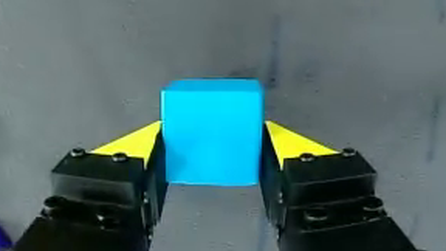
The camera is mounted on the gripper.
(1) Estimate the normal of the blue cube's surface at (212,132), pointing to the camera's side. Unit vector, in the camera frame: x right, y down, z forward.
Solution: [-0.03, 0.32, -0.95]
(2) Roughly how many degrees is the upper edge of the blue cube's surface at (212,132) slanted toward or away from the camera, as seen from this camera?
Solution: Toward by 20°.
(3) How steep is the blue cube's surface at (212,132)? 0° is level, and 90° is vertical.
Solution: 3°.
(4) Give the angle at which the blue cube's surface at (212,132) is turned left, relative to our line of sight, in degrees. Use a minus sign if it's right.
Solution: 4
